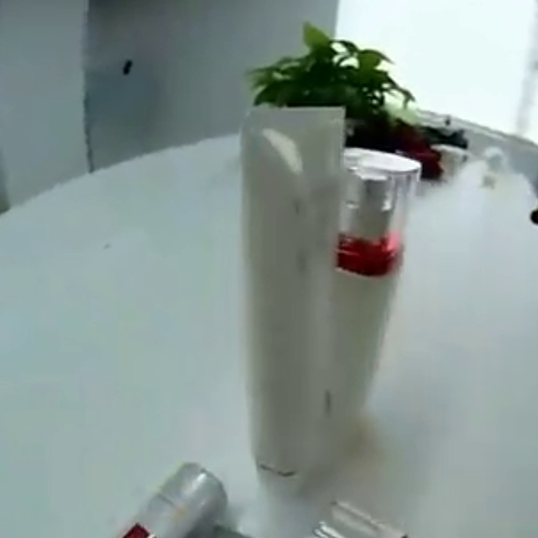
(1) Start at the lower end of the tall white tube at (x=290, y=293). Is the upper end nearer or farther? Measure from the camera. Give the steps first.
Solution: Ends: upper (x=296, y=107); lower (x=290, y=483)
Axis, lower to upper (right, down, forward): [-0.02, -0.89, -0.46]
Result: nearer
